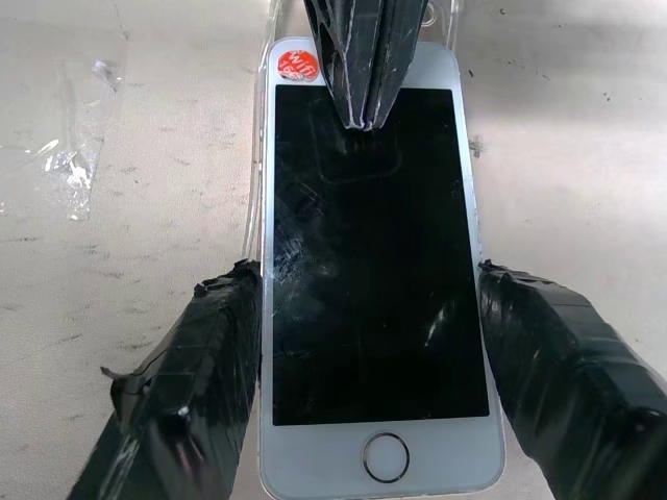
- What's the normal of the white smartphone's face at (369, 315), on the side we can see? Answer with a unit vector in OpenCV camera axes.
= x=0.06, y=-0.29, z=-0.96
